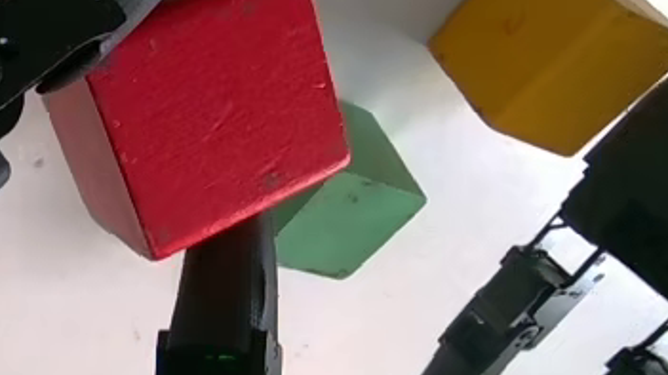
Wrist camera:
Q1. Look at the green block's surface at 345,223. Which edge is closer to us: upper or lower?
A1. The upper edge

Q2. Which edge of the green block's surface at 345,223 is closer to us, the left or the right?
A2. The left edge

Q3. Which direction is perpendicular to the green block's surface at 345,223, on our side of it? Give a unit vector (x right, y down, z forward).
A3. (0.38, 0.67, -0.64)

